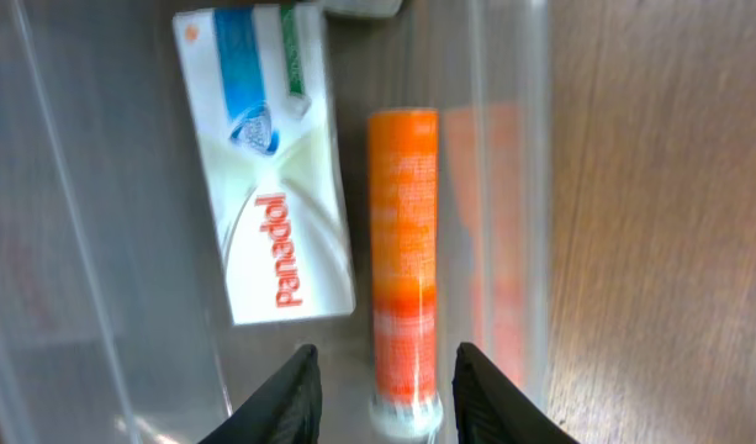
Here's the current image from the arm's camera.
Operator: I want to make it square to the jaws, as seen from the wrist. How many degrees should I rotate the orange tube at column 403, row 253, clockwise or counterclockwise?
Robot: Turn it 2 degrees clockwise
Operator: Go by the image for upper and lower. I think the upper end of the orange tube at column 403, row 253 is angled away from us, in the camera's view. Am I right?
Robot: No
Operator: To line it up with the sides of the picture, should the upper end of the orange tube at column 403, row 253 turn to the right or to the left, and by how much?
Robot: Turn it 1 degree to the right
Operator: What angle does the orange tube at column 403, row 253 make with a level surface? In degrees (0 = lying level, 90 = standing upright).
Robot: 1 degree
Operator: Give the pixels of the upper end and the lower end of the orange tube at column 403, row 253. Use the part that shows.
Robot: column 400, row 109 and column 405, row 405
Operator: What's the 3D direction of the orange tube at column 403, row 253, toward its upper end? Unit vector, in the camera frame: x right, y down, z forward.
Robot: x=-0.03, y=-0.98, z=-0.21
